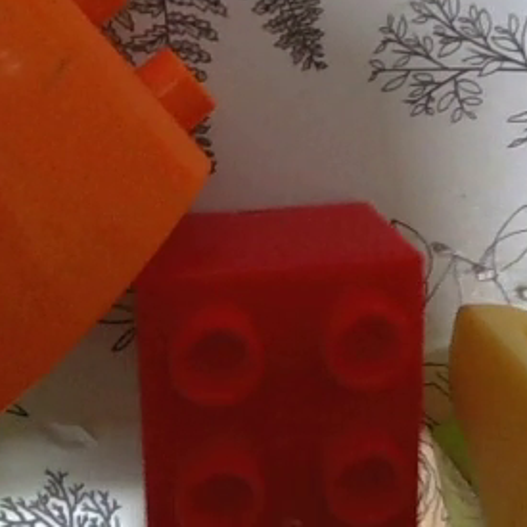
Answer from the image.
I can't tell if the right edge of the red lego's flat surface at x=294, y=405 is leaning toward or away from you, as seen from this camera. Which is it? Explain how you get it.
Normal (right, down, forward): [0.15, 0.43, -0.89]
Result: away
